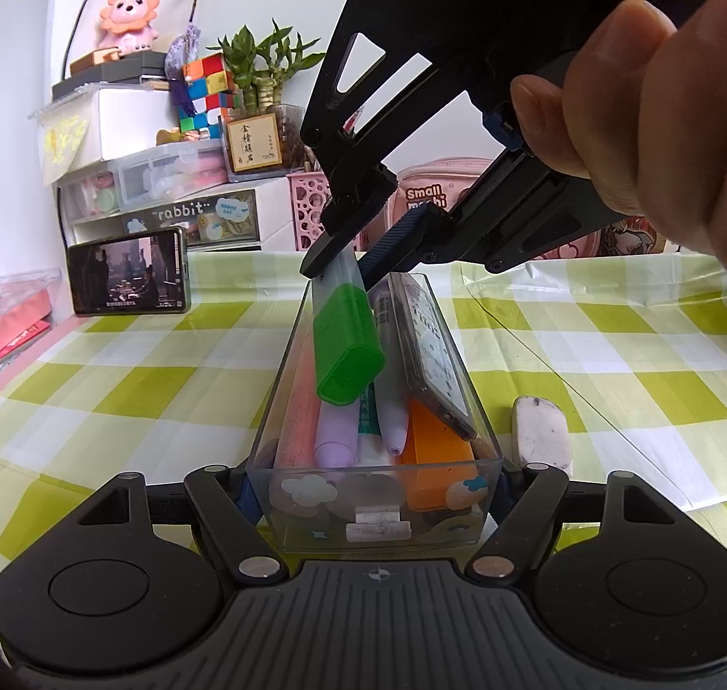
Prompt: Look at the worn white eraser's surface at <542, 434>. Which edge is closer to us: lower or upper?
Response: lower

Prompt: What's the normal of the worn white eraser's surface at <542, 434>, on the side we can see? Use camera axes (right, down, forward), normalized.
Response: (-0.03, -0.87, -0.49)

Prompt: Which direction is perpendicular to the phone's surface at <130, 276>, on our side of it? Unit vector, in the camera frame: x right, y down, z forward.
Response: (-0.14, 0.27, -0.95)

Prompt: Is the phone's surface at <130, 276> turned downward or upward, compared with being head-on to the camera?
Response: down

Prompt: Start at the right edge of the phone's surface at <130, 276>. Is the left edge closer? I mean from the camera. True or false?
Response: false

